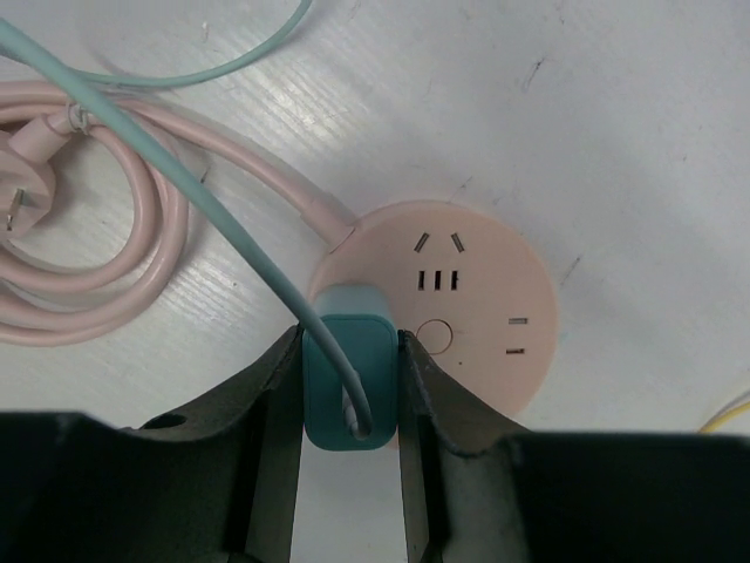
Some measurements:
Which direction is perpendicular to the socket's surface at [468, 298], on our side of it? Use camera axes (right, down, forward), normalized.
[0.10, 0.23, -0.97]

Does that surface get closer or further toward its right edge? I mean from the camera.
further

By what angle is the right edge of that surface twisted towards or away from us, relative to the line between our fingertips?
away from us by 6°

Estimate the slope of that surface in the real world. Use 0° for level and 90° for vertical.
1°

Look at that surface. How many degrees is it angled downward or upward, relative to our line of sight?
downward by 16°

